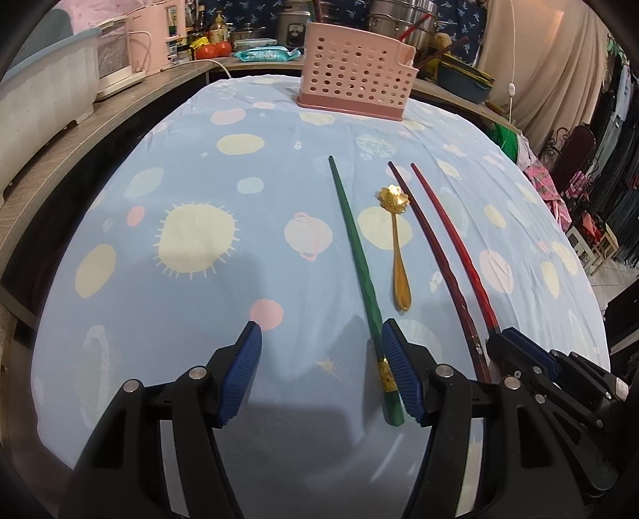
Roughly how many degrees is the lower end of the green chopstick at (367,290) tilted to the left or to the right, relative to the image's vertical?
13 degrees to the right
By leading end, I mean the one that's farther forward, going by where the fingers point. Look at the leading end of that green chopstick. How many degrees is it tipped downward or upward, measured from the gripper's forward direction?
39 degrees upward
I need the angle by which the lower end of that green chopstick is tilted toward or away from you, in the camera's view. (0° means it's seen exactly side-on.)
36 degrees toward me
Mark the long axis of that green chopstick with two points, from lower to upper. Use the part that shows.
(395,426) and (330,156)
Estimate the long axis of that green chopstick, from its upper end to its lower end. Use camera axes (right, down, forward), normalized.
(0.12, 0.81, -0.57)
